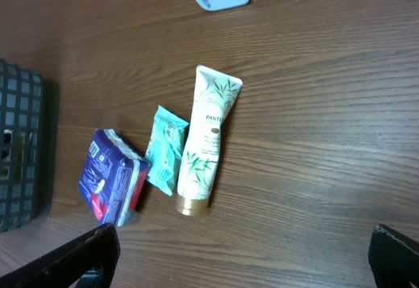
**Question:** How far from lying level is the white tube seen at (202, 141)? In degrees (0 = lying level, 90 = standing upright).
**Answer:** 2 degrees

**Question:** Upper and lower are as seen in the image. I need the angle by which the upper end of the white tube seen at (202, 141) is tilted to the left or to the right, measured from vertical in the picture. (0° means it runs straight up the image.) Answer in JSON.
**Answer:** {"direction": "right", "degrees": 12}

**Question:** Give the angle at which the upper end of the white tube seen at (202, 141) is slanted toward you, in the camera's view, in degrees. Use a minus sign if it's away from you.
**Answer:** 6

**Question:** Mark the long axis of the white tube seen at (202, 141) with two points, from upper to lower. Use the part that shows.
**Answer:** (217, 69) and (187, 215)

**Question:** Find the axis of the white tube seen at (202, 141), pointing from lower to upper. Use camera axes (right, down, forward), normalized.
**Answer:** x=0.20, y=-0.97, z=-0.09

